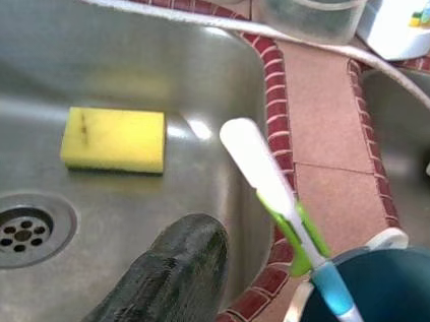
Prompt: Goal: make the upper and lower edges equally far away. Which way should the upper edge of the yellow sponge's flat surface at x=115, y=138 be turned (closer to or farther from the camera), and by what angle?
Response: Turn it 32 degrees closer to the camera.

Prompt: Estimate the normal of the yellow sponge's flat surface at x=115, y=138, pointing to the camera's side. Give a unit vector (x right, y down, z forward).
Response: (0.10, -0.48, -0.87)

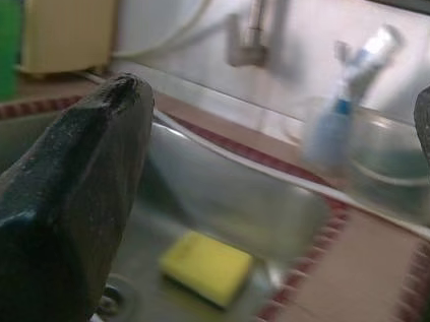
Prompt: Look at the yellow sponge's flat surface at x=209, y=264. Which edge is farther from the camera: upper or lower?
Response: Upper.

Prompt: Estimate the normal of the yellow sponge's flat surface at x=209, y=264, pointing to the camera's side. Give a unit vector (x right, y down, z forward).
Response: (0.06, -0.80, -0.59)

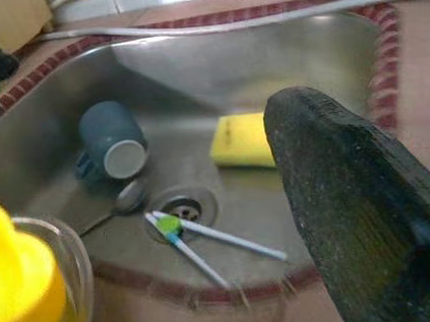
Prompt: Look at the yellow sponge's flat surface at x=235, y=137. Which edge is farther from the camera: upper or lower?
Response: Upper.

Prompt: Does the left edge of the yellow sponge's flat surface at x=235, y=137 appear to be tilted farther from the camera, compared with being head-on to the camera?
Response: Yes.

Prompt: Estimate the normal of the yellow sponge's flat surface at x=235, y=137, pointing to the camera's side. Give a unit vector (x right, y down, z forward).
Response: (-0.38, -0.54, -0.76)

